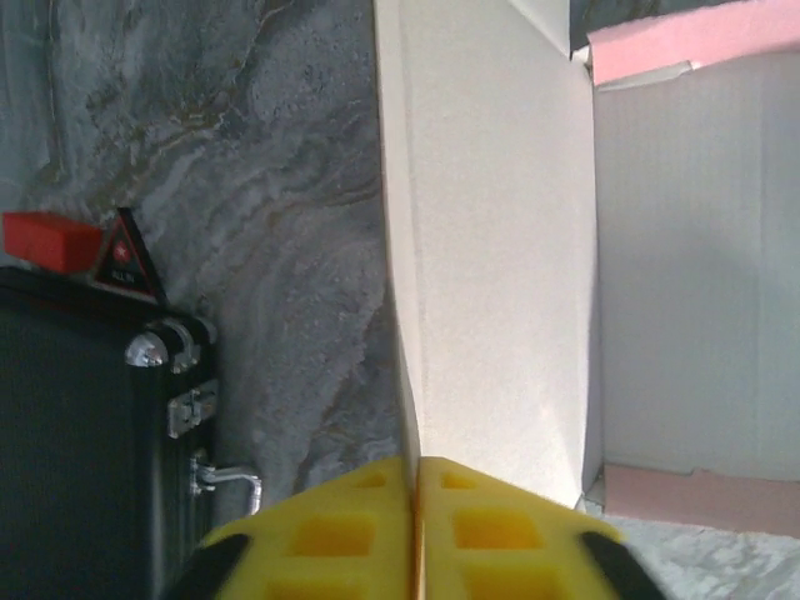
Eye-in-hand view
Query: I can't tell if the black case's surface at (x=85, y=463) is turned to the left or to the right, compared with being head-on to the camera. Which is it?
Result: left
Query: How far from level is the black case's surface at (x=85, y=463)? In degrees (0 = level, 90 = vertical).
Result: 2 degrees
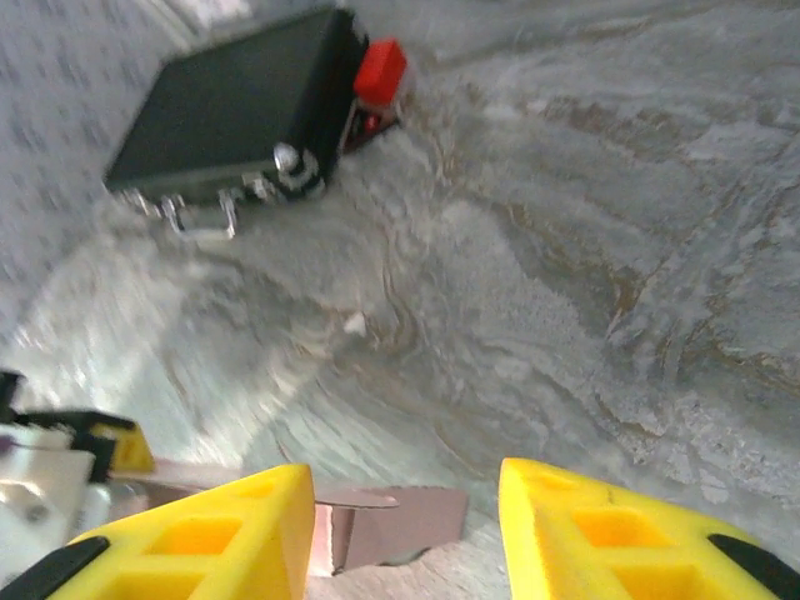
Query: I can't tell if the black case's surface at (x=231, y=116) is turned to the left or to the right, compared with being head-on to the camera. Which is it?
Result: left
